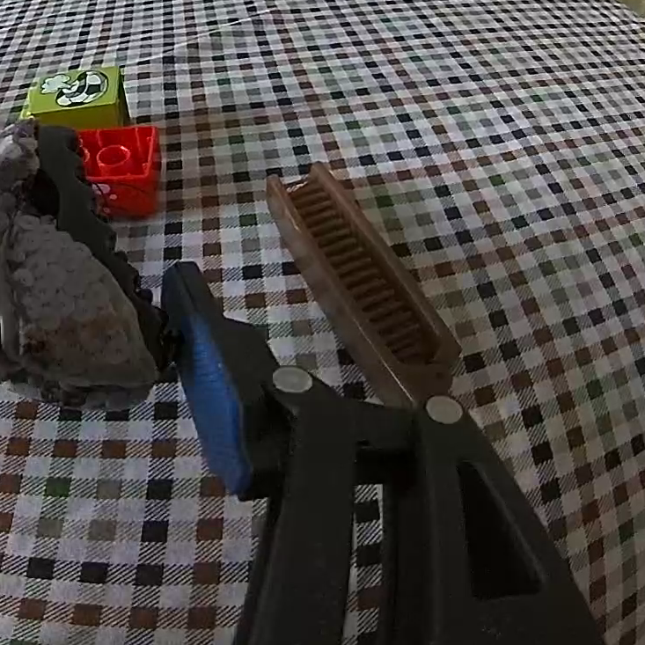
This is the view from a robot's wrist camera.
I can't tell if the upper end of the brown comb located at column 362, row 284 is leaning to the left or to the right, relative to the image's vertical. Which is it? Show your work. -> Ends: upper column 281, row 168; lower column 433, row 403
Result: left
